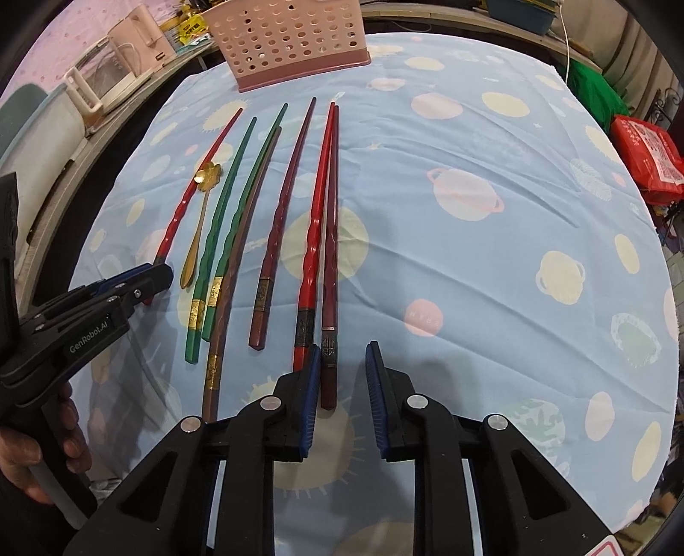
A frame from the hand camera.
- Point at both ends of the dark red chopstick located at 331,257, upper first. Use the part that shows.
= 336,105 and 329,410
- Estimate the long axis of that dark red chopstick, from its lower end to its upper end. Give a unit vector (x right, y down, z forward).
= [0.00, -0.91, 0.40]
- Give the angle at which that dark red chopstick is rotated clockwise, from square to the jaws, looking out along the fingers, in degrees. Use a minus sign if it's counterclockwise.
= 0
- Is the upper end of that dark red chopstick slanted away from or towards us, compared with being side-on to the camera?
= away
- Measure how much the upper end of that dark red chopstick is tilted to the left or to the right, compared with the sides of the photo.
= right by 1 degree
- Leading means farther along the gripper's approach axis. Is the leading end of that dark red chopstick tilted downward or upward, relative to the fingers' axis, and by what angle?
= up by 53 degrees
